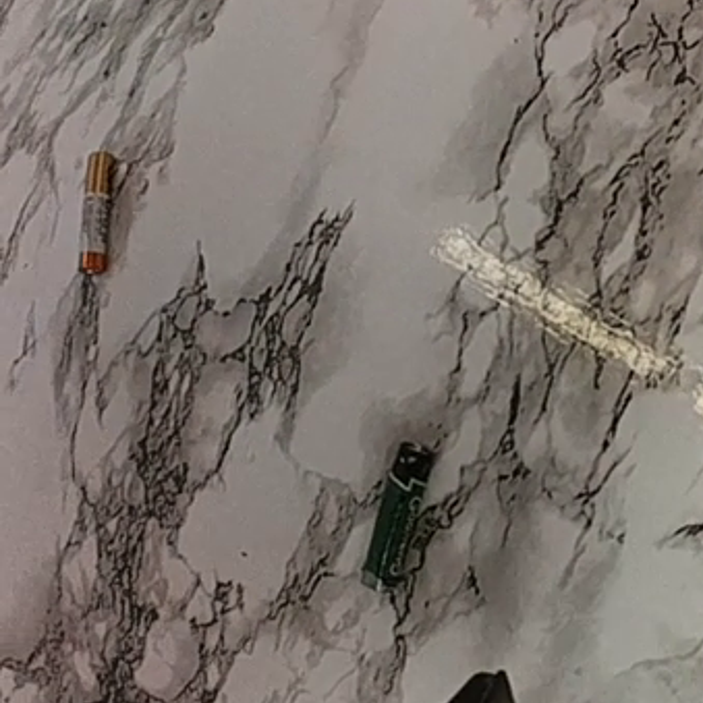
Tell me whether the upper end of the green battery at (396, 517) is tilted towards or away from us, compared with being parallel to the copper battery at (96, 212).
Towards
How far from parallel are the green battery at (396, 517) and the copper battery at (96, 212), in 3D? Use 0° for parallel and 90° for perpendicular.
25°
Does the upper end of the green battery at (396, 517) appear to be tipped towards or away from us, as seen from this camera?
Towards
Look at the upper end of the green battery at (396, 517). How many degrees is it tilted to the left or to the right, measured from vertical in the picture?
Right by 14°
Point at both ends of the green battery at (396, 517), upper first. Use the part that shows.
(416, 444) and (379, 590)
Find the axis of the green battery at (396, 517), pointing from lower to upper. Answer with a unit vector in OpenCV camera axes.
(0.29, -0.95, -0.09)
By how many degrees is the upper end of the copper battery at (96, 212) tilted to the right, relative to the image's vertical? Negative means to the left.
4
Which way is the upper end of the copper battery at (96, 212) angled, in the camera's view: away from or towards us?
Away
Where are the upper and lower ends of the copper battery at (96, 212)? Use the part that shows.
(101, 152) and (93, 272)
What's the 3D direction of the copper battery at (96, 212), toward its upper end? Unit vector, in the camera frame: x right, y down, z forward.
(-0.08, -0.99, 0.12)
